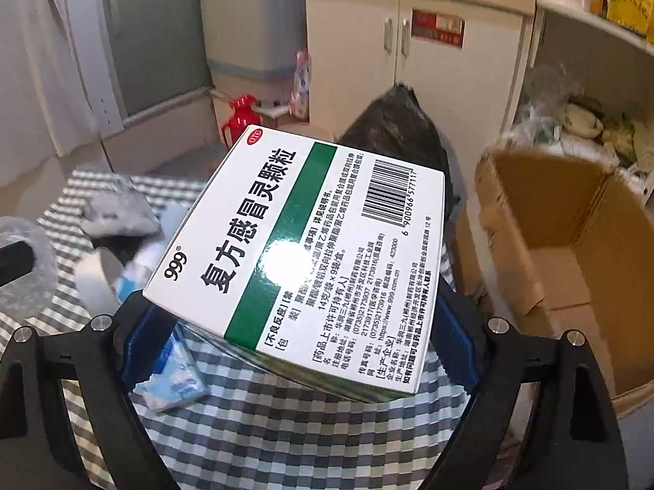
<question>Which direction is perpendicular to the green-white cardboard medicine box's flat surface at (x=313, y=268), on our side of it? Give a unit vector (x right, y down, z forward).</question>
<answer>[0.11, -0.42, -0.90]</answer>
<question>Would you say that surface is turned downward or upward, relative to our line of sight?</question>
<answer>up</answer>
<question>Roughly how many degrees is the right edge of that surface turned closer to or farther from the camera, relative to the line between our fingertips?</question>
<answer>2 degrees farther</answer>
